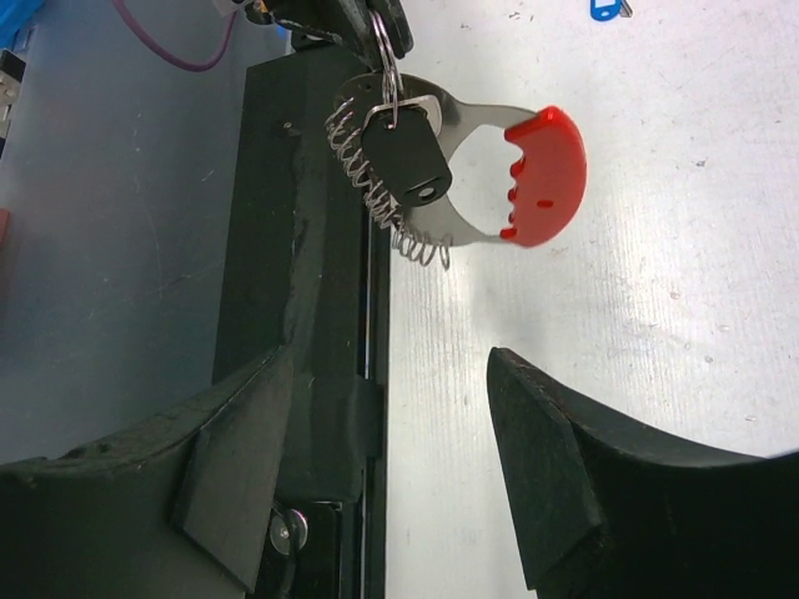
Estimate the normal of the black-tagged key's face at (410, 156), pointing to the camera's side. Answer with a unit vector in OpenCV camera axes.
x=0.13, y=0.80, z=-0.59

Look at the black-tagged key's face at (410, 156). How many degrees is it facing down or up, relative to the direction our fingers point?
down by 4 degrees

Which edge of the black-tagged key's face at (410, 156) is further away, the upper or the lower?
lower

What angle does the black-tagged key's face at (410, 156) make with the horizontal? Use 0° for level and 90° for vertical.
74 degrees

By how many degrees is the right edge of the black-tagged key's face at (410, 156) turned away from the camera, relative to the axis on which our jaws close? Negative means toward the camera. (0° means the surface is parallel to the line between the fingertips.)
7

